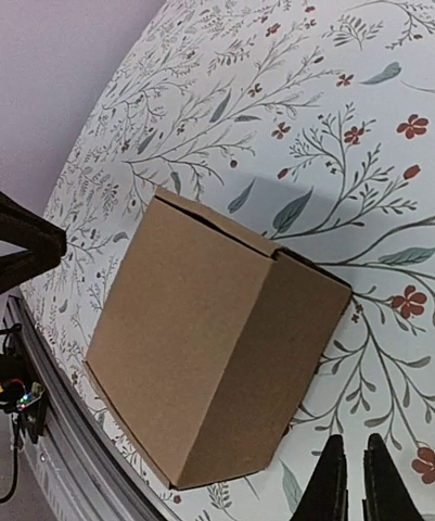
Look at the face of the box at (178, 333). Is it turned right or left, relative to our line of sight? Left.
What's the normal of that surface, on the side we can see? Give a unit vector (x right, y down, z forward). x=-0.69, y=-0.29, z=-0.66
